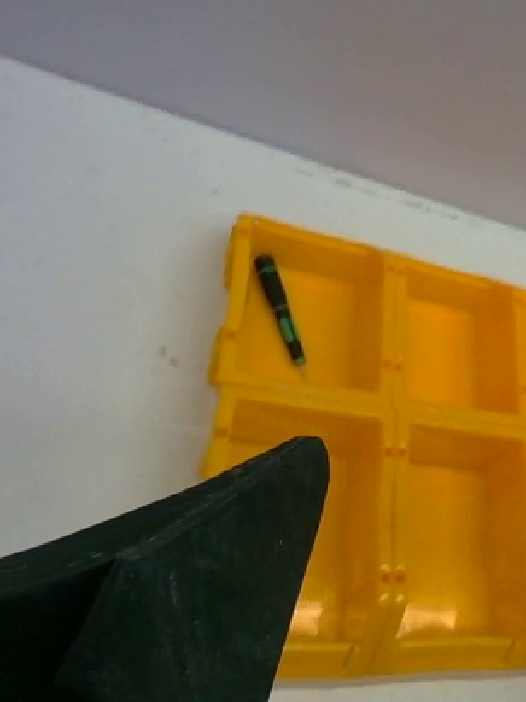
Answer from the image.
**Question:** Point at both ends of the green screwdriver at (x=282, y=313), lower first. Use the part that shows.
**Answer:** (x=303, y=369) and (x=261, y=255)

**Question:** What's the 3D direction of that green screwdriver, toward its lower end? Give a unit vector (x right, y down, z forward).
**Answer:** x=0.32, y=0.93, z=-0.18

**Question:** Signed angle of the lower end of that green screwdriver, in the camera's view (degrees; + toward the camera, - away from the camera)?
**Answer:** 13

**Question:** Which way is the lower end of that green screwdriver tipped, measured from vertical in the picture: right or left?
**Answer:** right

